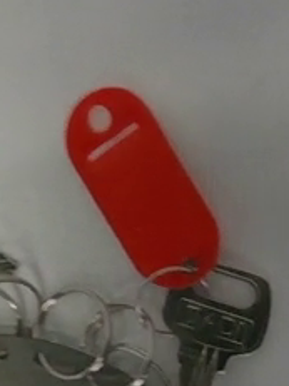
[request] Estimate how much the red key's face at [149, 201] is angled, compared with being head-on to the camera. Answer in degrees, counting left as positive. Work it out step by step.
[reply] Normal (right, down, forward): [-0.31, 0.07, -0.95]
Result: 18
